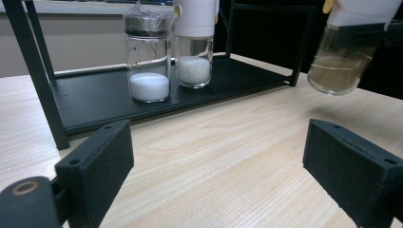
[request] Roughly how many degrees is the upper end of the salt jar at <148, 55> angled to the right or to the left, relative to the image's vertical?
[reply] To the left by 2°.
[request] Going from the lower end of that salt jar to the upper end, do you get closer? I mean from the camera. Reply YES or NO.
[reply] YES
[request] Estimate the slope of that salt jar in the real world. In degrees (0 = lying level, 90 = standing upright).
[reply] 88°.
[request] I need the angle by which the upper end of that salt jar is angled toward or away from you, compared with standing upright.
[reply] 0°.
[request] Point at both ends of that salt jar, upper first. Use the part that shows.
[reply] <147, 3> and <150, 102>
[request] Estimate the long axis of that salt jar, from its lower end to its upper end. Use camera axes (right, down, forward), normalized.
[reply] [0.08, -0.89, -0.45]
